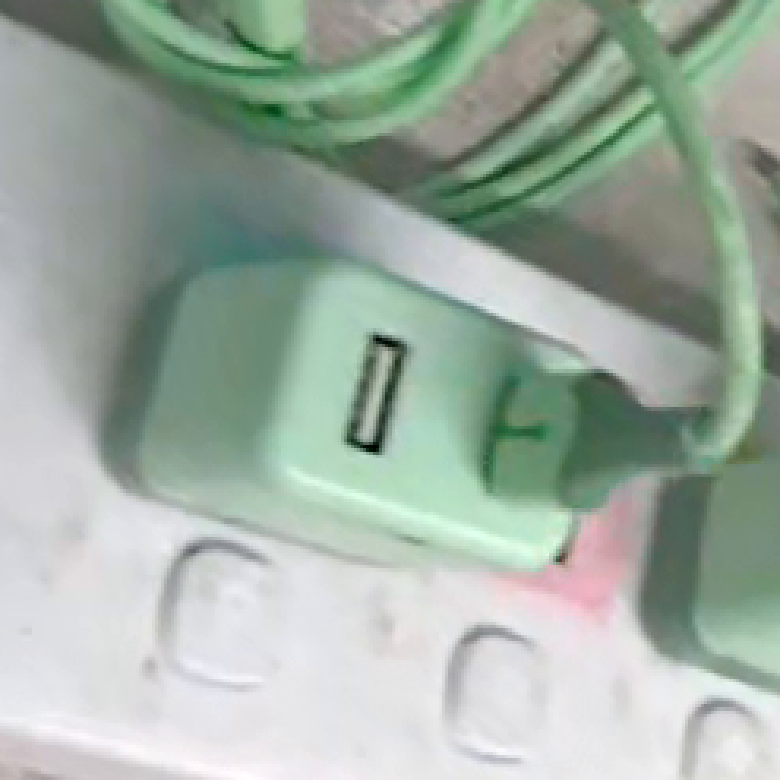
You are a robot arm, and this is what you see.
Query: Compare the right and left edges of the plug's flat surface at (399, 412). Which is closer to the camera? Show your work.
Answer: Normal (right, down, forward): (0.46, -0.04, -0.89)
Result: The left edge
